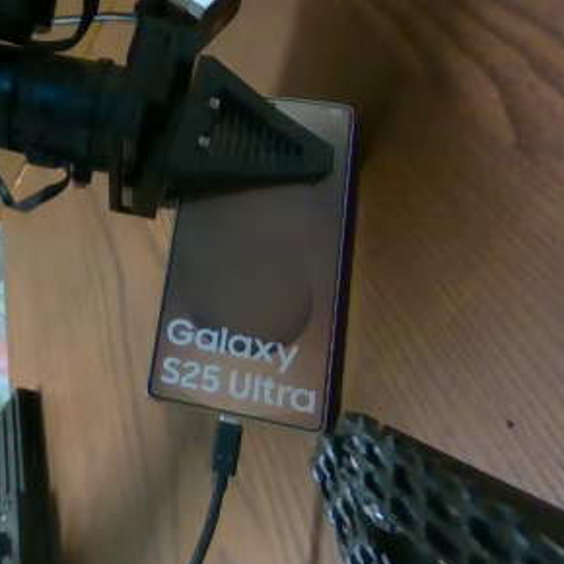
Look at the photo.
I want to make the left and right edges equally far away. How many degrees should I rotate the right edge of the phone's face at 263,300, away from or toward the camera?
Turn it 7 deg toward the camera.
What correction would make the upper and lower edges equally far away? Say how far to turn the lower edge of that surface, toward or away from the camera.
Turn it 12 deg away from the camera.
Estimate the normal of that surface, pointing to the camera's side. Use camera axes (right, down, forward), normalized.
(0.14, -0.23, -0.96)
